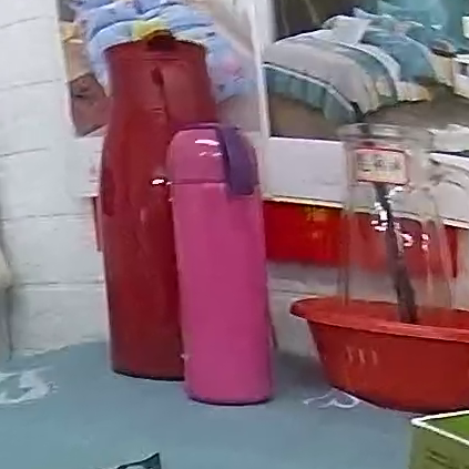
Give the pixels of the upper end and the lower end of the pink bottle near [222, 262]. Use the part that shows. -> [203, 124] and [234, 403]
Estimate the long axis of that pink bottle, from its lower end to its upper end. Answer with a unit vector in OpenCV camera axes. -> [-0.07, -0.99, -0.09]
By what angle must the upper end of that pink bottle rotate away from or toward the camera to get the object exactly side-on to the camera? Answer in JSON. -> {"turn": "away", "degrees": 8}
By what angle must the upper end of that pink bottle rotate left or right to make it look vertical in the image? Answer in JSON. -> {"turn": "right", "degrees": 6}
